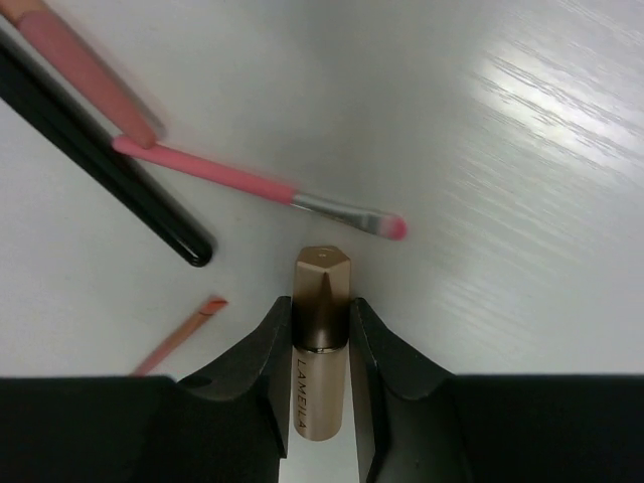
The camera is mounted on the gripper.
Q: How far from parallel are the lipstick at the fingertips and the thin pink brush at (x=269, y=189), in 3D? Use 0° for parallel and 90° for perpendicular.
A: 76 deg
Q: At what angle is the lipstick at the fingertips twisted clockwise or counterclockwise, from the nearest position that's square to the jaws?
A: CW by 3 deg
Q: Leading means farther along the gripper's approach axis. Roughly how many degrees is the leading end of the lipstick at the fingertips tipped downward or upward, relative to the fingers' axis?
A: Up by 61 deg
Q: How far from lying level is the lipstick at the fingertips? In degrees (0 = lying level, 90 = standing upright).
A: 8 deg
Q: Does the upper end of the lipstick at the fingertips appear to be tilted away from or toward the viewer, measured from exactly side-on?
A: Toward
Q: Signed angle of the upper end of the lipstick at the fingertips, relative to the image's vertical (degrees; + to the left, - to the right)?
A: -2
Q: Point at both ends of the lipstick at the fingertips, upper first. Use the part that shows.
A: (x=323, y=246) and (x=316, y=440)
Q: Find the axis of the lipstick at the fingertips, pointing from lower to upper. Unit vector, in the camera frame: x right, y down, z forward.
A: (0.03, -0.94, -0.33)
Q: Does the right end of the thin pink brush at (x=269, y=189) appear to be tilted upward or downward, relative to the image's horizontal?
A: Down
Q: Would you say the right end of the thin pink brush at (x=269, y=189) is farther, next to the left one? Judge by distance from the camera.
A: Nope
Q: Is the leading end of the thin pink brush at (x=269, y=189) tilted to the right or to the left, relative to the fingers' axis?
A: Left
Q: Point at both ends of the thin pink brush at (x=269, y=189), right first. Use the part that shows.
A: (x=406, y=232) and (x=113, y=140)
